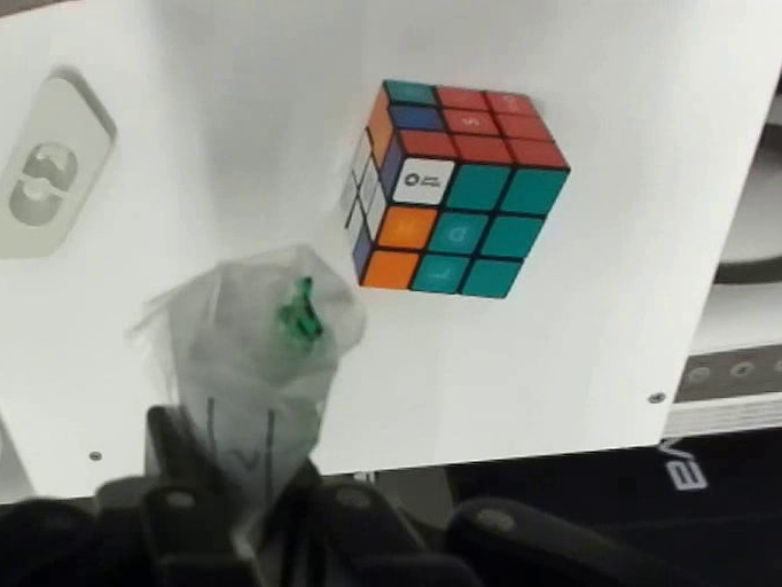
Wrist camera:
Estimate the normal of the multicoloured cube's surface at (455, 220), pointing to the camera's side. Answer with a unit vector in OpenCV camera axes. (0.16, 0.62, -0.76)
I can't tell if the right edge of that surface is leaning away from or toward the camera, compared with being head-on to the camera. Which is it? Away.
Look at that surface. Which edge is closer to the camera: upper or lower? Upper.
